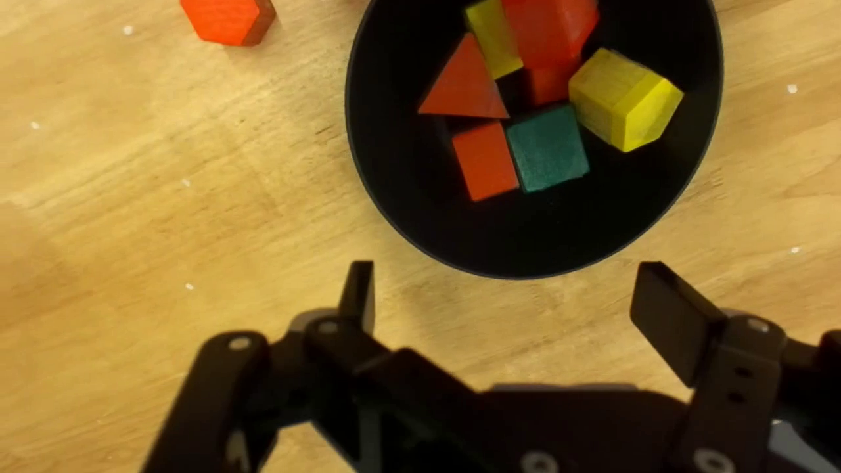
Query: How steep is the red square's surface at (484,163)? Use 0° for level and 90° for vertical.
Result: 4 degrees
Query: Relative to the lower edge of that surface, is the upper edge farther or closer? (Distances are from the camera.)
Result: Closer
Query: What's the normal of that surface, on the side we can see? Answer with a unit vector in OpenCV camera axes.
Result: (0.01, 0.31, -0.95)
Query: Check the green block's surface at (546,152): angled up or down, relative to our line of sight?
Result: Down
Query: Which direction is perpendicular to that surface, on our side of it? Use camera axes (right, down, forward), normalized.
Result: (-0.07, 0.34, -0.94)
